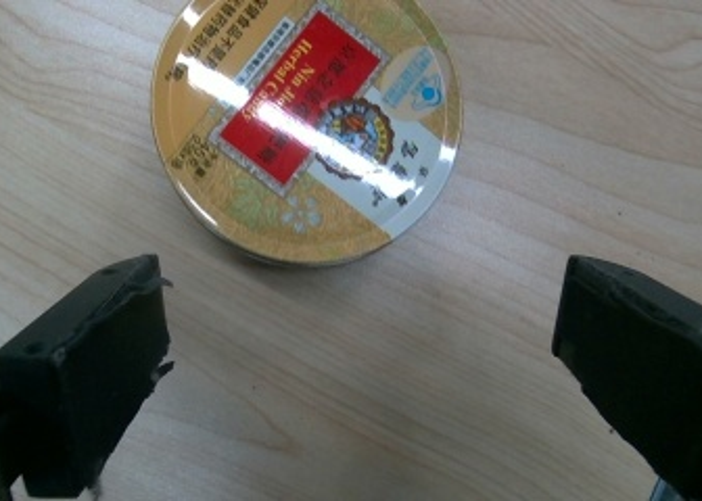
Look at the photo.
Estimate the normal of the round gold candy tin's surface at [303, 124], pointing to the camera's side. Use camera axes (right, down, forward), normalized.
(0.16, -0.02, -0.99)
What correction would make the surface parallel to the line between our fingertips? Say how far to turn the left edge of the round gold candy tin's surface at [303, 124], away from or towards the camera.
Turn it 5 degrees away from the camera.
